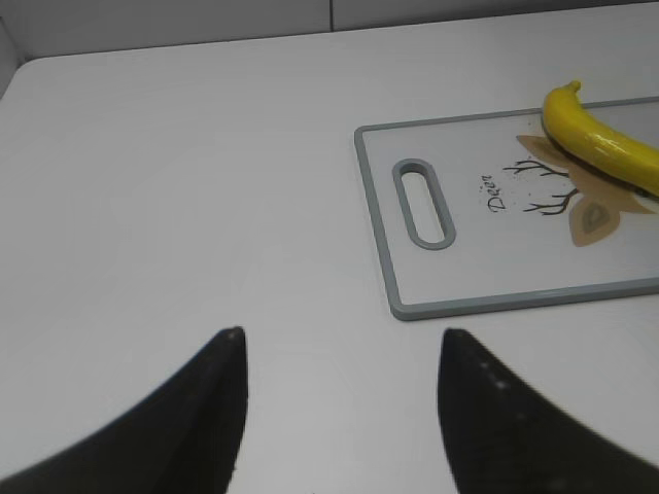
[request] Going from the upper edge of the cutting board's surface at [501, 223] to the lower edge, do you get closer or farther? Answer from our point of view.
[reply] closer
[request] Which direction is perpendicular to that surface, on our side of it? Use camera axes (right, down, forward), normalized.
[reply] x=-0.04, y=-0.62, z=-0.79
